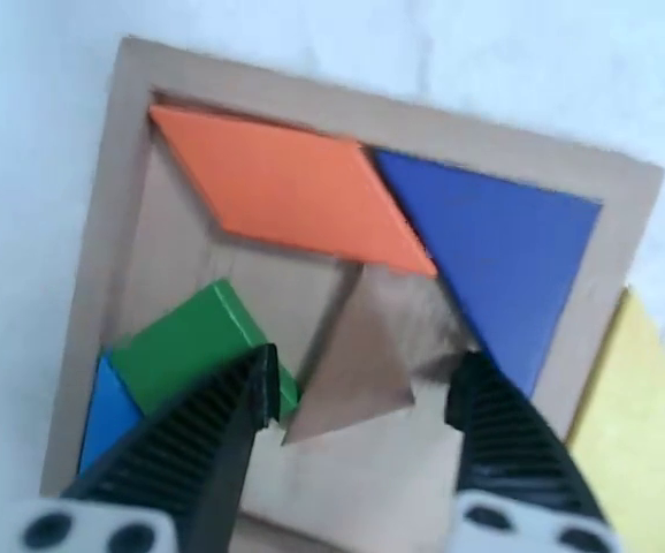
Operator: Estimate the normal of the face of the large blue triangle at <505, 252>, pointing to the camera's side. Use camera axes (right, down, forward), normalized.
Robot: (-0.11, 0.21, -0.97)
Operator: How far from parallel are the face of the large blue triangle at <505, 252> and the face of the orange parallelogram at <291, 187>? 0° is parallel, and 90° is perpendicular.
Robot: 5°
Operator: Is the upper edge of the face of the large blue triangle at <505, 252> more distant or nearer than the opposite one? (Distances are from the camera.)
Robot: nearer
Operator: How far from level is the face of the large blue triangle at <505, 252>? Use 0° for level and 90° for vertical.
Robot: 2°
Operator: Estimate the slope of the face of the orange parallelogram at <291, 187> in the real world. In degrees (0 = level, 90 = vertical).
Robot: 5°
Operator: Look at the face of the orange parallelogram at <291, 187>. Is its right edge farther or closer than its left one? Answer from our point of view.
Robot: closer
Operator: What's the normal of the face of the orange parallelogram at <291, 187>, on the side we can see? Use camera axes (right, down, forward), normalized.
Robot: (-0.15, 0.28, -0.95)
